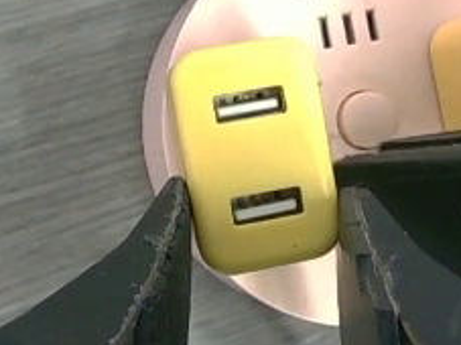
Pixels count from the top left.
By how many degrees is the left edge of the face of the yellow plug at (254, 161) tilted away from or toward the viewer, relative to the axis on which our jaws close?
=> Toward by 9 deg.
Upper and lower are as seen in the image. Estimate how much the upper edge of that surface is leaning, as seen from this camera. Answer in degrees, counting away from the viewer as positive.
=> -1
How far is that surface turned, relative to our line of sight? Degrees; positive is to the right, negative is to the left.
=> 7
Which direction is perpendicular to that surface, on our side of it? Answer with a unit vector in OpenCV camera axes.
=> (0.09, 0.03, -1.00)
